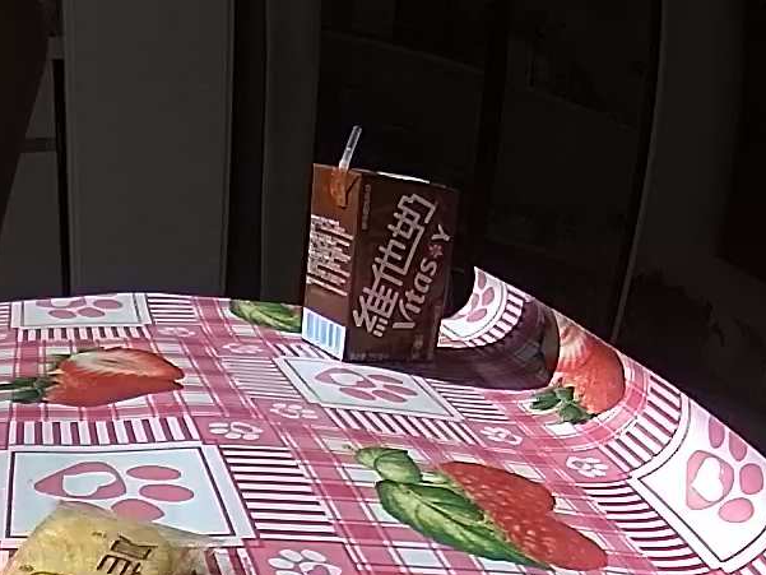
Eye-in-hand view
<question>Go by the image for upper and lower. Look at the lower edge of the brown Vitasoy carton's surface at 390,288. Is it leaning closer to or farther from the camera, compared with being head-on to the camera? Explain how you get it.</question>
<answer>Normal (right, down, forward): x=0.62, y=0.23, z=-0.75
Result: farther from the camera</answer>
